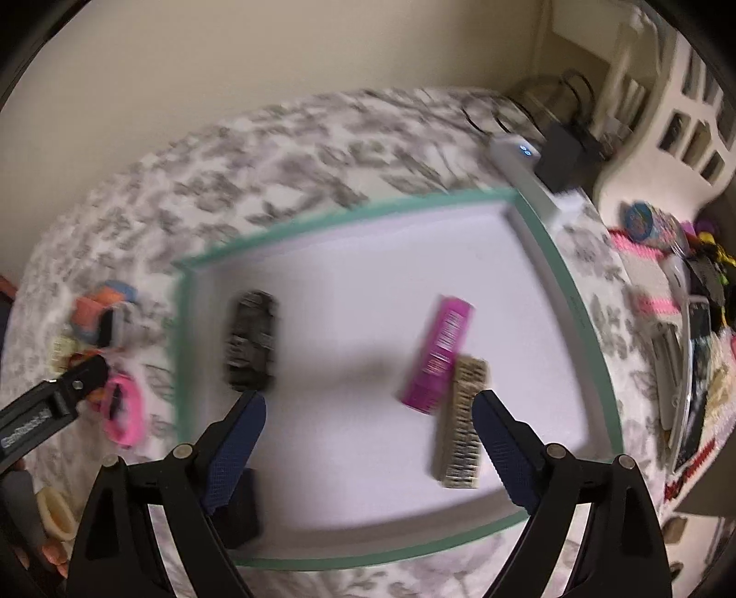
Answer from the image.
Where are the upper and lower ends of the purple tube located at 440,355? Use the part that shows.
457,298 and 420,411
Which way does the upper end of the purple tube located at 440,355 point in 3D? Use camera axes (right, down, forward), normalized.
x=0.37, y=-0.85, z=0.38
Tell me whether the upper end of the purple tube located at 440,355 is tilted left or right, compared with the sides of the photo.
Right.
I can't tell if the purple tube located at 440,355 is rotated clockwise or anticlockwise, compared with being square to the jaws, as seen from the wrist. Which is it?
Clockwise.
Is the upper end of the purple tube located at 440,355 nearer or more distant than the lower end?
More distant.
